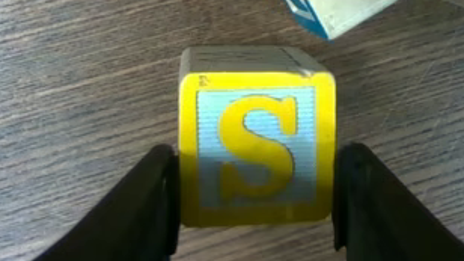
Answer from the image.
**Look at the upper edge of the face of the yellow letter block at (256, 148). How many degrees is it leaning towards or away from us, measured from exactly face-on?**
21 deg towards.

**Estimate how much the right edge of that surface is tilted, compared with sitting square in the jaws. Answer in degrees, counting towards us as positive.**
-6

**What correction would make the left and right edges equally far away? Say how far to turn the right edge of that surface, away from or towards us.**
Turn it 6 deg towards us.

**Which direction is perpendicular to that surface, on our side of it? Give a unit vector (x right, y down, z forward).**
x=0.05, y=0.32, z=-0.95

